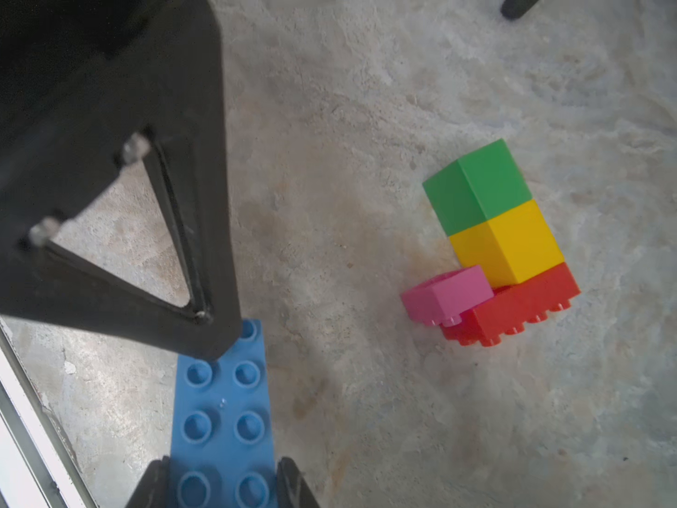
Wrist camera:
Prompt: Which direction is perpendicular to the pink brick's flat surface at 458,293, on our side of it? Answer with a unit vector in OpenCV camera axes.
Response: x=0.33, y=-0.21, z=-0.92

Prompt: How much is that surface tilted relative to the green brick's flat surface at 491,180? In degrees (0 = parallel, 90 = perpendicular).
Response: 2 degrees

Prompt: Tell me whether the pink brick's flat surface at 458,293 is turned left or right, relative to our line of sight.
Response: right

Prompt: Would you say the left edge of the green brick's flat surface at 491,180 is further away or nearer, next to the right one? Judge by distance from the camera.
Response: nearer

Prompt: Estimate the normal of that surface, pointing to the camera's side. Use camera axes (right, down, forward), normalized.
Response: x=0.36, y=-0.21, z=-0.91

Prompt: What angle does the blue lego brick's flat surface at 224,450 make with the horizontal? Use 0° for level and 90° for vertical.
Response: 31 degrees

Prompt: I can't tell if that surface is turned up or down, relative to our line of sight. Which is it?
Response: up

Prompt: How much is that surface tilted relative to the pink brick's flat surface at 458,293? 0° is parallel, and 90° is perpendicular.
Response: 31 degrees

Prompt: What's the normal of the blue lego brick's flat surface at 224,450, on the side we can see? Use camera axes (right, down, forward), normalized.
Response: x=0.28, y=-0.68, z=-0.68

